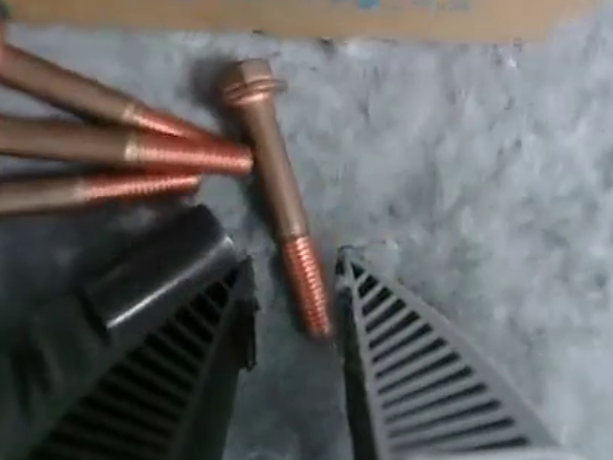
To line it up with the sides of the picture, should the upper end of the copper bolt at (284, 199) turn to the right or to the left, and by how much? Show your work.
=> Ends: upper (243, 61); lower (324, 337)
Result: turn it to the right by 16 degrees
